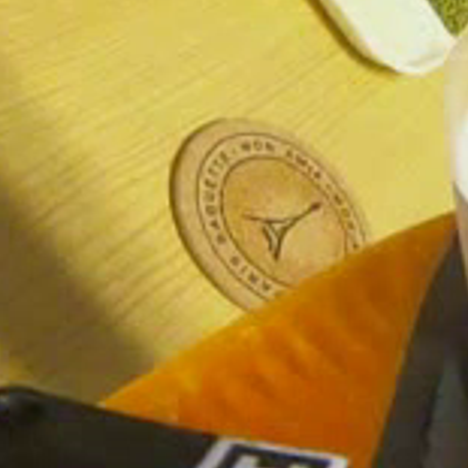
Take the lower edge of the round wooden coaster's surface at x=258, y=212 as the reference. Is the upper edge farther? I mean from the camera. yes
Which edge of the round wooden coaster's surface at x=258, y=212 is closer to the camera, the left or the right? left
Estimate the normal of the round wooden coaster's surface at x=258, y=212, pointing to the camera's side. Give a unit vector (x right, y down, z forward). (0.56, -0.31, -0.77)
